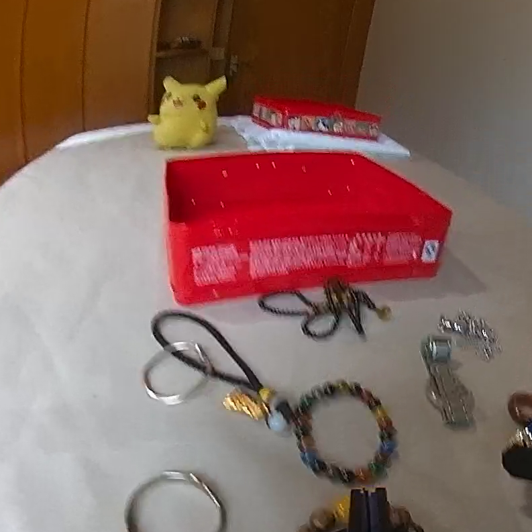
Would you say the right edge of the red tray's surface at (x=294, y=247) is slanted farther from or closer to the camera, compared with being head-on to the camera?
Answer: farther from the camera
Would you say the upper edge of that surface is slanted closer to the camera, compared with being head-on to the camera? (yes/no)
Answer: yes
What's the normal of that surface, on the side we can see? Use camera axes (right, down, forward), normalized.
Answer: x=0.25, y=0.44, z=-0.86
